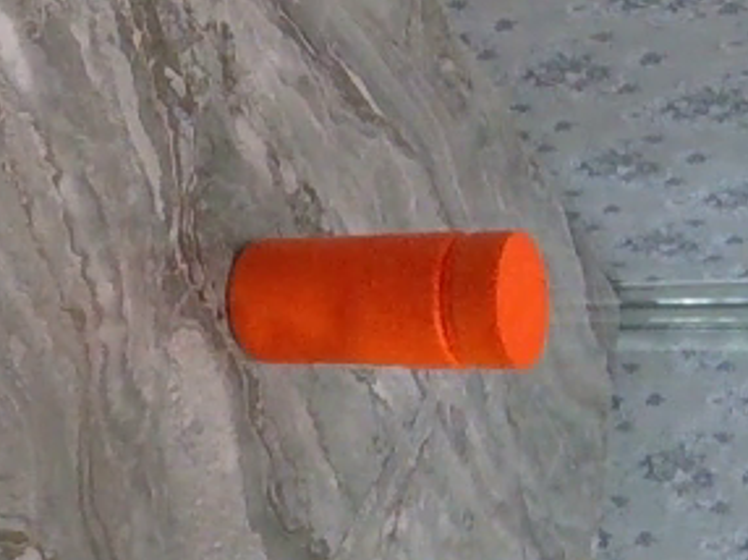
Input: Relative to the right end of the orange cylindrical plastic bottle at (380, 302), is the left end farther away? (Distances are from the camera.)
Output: Yes
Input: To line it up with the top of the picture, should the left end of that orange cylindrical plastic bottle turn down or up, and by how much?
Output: Turn it 1 deg up
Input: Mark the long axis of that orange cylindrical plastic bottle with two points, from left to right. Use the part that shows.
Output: (228, 305) and (548, 298)
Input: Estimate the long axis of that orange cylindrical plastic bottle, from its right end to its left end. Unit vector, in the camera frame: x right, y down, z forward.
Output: (-0.90, 0.04, 0.44)
